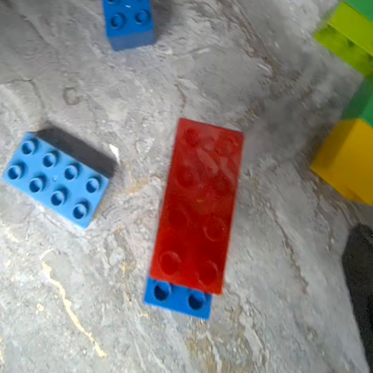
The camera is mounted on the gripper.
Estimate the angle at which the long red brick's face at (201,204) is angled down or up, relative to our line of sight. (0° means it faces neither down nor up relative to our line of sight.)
5° down
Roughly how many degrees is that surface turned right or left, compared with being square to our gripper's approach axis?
2° right
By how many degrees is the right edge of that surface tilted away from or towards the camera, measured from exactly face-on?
6° away
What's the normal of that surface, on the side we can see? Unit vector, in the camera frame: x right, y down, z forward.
[0.06, 0.04, -1.00]
